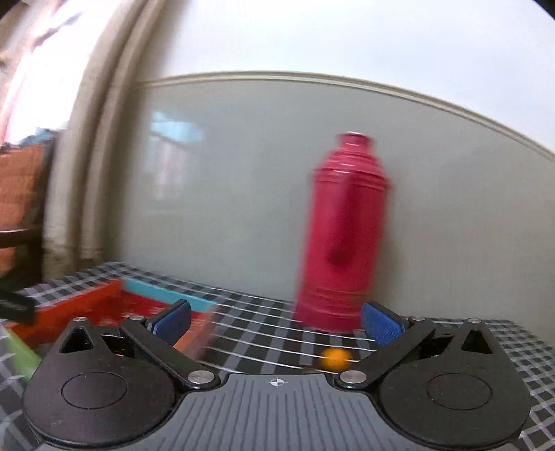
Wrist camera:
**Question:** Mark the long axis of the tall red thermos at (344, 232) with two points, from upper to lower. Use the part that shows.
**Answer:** (355, 132) and (326, 332)

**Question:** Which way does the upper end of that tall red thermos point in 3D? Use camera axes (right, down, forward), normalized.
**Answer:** (0.12, -0.99, -0.07)

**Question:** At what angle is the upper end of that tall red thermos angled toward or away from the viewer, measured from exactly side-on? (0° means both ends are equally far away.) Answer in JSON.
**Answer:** {"direction": "toward", "degrees": 4}

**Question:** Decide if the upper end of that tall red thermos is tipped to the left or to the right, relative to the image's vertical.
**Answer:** right

